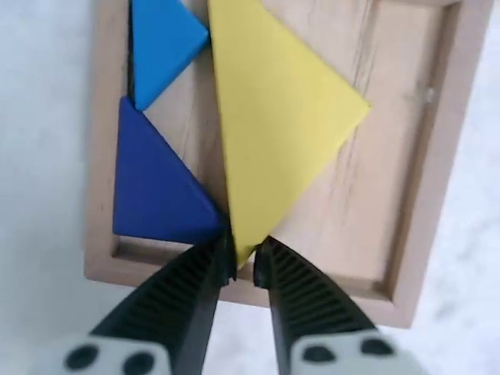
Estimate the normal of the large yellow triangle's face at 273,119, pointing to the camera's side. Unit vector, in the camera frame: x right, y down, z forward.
[-0.06, 0.17, -0.98]
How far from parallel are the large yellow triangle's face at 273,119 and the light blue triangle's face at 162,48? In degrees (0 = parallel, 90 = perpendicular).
3°
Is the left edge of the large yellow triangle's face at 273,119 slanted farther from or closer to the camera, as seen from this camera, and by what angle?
0°
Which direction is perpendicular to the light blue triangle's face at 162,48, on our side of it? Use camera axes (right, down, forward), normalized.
[-0.05, 0.22, -0.97]
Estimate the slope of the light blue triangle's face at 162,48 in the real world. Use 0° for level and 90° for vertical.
4°
